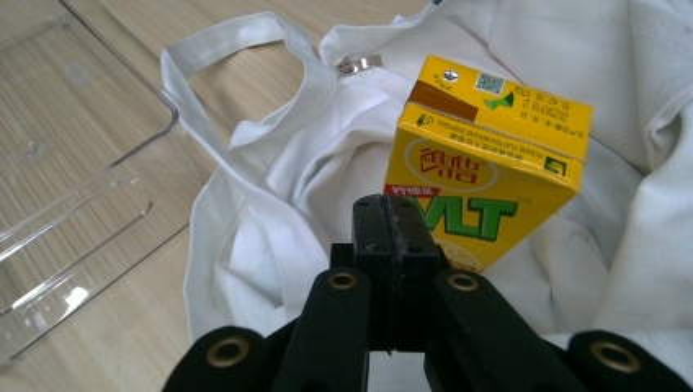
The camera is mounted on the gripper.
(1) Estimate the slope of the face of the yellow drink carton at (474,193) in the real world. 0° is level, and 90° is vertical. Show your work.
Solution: Normal (right, down, forward): [-0.38, 0.77, -0.51]
Up: [-0.02, -0.47, -0.88]
Result: 85°
